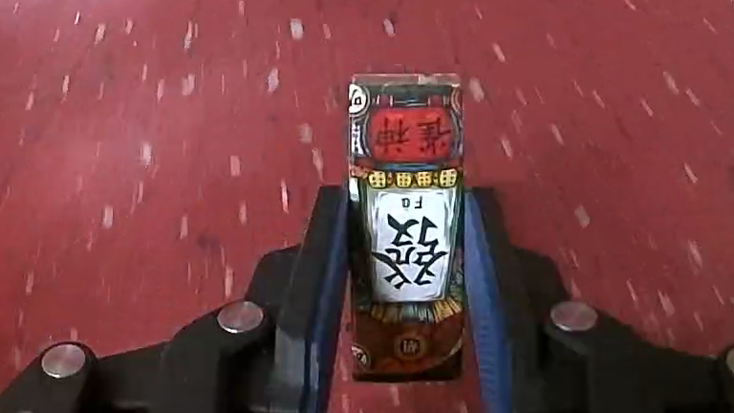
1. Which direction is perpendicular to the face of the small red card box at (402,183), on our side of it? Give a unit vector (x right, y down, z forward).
(-0.04, 0.08, -1.00)
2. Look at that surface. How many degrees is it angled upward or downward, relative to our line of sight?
Down by 3°
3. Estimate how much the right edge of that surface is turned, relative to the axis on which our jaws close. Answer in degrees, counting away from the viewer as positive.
1
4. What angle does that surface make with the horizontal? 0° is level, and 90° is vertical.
11°
